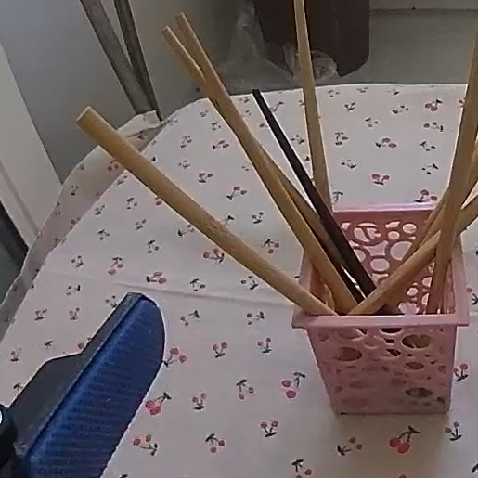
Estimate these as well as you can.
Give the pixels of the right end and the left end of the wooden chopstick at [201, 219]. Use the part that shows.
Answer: [328, 317] and [80, 113]
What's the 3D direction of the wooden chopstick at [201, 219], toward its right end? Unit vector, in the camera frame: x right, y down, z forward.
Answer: [0.71, 0.56, 0.43]
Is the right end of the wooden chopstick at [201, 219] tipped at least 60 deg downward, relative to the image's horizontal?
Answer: No
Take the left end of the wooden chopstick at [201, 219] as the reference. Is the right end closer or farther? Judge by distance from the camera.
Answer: Farther
